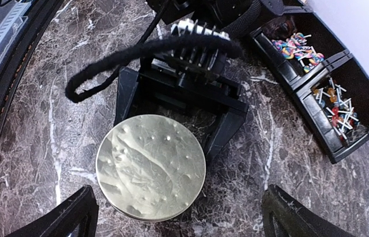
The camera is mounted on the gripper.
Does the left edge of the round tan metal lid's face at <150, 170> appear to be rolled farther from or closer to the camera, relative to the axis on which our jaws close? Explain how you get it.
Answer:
Normal (right, down, forward): x=0.18, y=-0.49, z=-0.85
Line between the fingertips: x=1.00, y=-0.01, z=0.02
Result: Closer.
